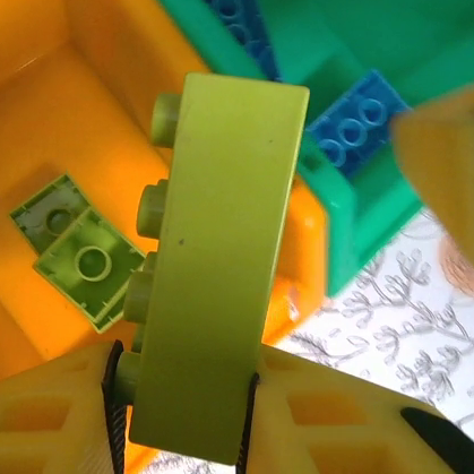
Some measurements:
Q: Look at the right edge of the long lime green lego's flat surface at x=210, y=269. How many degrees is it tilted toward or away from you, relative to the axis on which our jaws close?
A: 2° toward.
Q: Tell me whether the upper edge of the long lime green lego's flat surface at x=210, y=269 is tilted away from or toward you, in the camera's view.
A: Toward.
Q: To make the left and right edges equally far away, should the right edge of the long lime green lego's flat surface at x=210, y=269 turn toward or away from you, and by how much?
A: Turn it 3° toward me.
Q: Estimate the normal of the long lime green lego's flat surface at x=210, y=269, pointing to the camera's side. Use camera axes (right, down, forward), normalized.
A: x=0.10, y=0.16, z=-0.98
